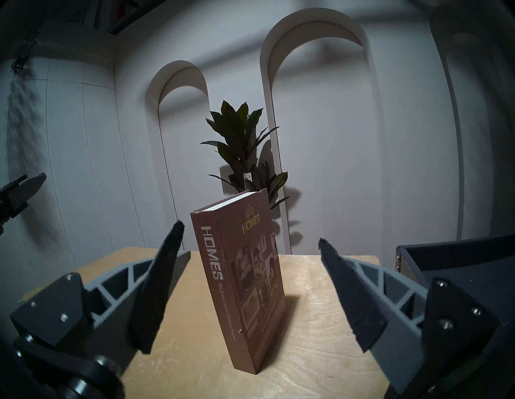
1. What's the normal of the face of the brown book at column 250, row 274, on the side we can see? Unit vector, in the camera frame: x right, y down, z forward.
(0.90, -0.10, -0.42)
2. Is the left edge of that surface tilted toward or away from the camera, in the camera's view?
Toward.
